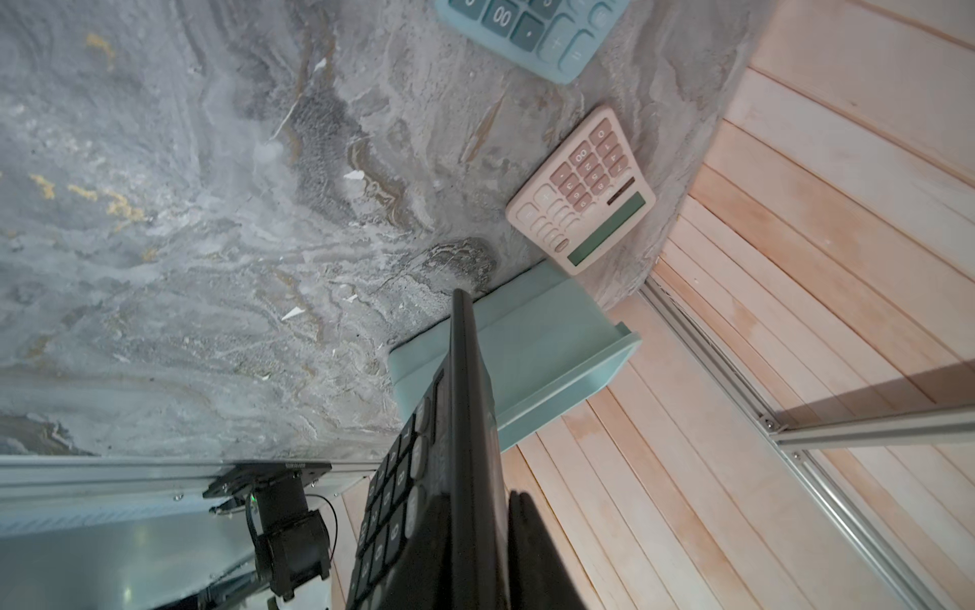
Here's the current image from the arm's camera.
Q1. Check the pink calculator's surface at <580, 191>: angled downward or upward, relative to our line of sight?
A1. down

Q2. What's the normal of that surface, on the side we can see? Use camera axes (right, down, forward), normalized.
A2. (0.41, 0.72, -0.56)

